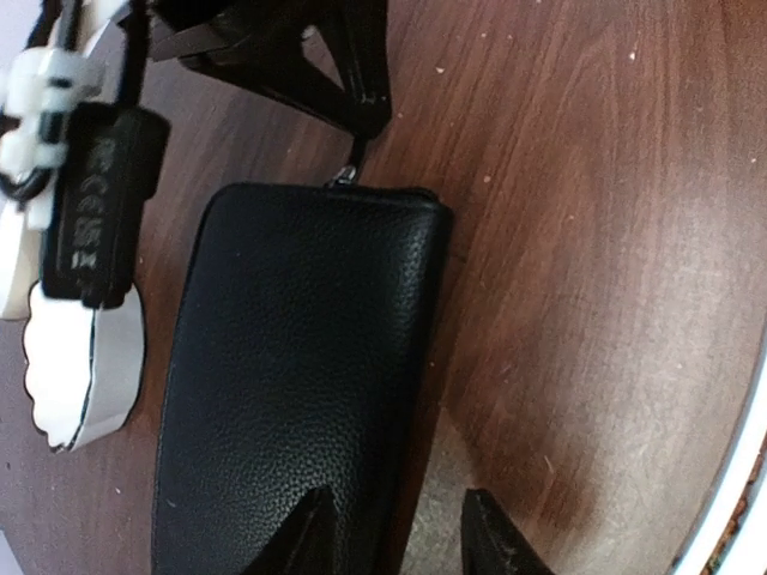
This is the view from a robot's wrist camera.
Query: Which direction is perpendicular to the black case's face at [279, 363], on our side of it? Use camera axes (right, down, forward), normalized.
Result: (-0.28, -0.20, -0.94)
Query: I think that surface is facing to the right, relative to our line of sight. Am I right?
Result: no
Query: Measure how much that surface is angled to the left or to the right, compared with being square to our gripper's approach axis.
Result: left by 17 degrees
